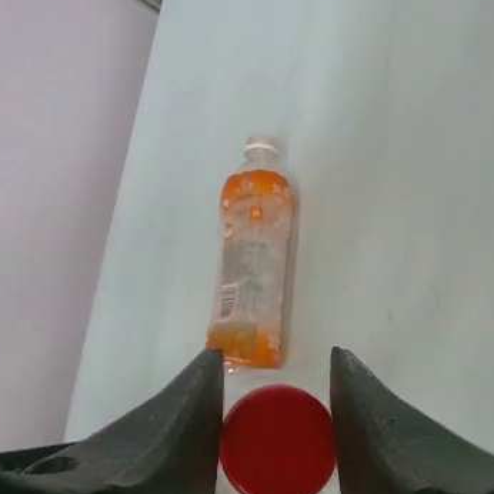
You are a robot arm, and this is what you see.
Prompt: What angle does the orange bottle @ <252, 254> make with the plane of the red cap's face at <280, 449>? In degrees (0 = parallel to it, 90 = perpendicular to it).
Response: 1°

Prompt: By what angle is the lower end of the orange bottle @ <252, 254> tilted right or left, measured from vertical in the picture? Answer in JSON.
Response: {"direction": "left", "degrees": 5}

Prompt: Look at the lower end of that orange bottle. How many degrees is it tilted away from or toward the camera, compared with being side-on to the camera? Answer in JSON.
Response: {"direction": "toward", "degrees": 19}

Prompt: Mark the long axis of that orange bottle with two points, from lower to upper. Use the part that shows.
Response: <241, 369> and <263, 135>

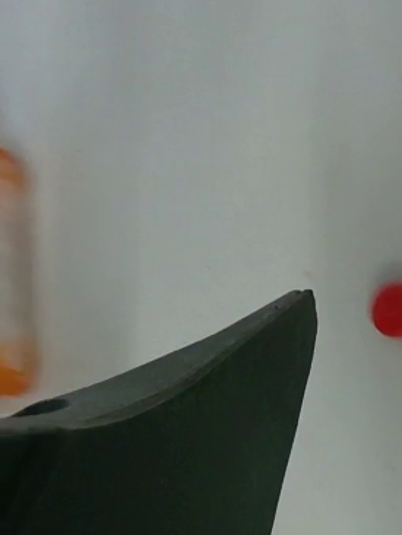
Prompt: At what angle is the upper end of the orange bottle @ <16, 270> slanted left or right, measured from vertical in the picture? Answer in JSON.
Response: {"direction": "left", "degrees": 2}

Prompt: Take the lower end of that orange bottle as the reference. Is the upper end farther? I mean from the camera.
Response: yes

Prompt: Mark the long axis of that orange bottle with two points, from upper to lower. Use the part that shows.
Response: <12, 147> and <20, 395>

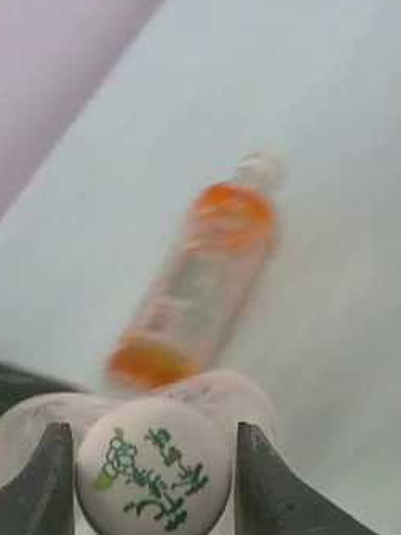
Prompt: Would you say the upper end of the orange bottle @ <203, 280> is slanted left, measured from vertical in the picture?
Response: no

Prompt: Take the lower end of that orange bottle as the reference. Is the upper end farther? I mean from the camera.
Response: yes

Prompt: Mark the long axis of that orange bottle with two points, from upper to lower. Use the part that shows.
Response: <269, 156> and <140, 397>

